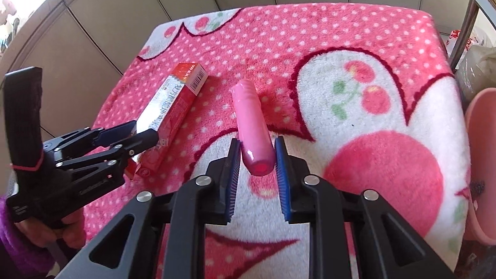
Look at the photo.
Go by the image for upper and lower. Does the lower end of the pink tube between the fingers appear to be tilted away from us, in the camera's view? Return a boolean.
False

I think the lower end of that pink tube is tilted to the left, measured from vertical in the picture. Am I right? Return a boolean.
False

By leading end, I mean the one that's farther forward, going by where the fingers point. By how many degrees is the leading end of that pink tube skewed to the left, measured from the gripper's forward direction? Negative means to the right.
11

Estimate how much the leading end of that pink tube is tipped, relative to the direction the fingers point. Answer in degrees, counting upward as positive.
18

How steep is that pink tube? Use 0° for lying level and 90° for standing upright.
15 degrees.

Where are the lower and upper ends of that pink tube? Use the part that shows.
<263, 175> and <241, 79>

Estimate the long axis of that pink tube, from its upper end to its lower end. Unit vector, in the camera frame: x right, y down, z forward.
(0.14, 0.72, -0.68)

